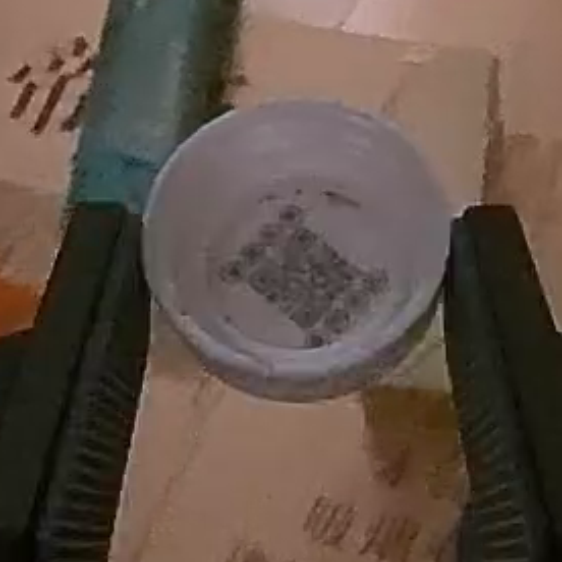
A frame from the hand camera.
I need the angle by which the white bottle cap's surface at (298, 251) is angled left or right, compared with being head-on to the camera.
4 degrees left

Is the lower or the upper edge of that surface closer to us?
lower

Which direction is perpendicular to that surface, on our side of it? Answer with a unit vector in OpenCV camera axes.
[-0.08, -0.21, -0.97]

